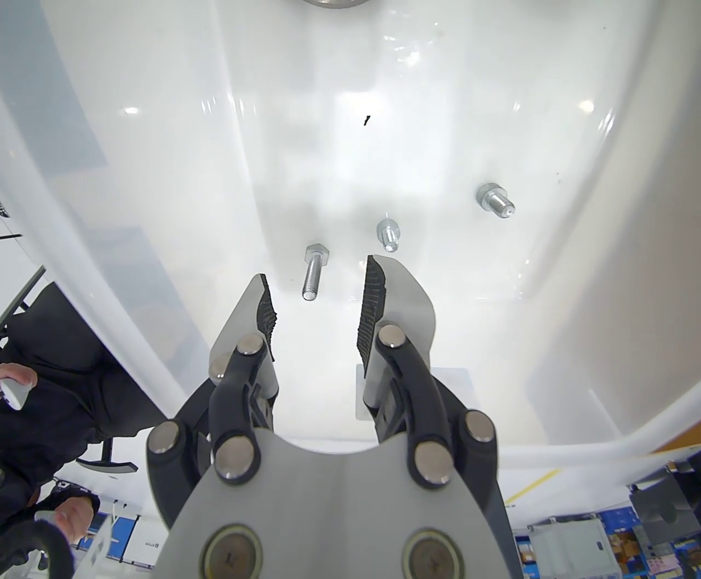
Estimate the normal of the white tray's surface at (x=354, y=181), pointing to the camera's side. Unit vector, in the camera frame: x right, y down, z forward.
(-0.04, 0.64, -0.77)
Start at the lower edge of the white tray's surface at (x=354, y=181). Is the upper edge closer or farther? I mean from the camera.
closer
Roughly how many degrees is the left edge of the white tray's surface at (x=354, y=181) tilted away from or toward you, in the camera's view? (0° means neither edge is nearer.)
away from me by 1 deg
